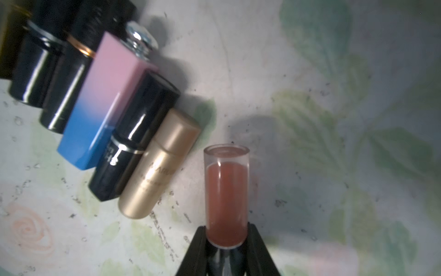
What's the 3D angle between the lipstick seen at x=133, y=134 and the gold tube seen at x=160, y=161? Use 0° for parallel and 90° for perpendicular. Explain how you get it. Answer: Ends: upper x=166, y=79; lower x=96, y=199
Axis, lower to upper (right, down, forward): [0.60, -0.78, -0.17]
Other ends: upper x=188, y=115; lower x=127, y=217
Other axis, lower to upper: [0.58, -0.80, -0.17]
Result: 2°
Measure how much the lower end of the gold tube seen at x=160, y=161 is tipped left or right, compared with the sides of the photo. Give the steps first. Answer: Ends: lower x=127, y=217; upper x=188, y=115
Result: left by 31°
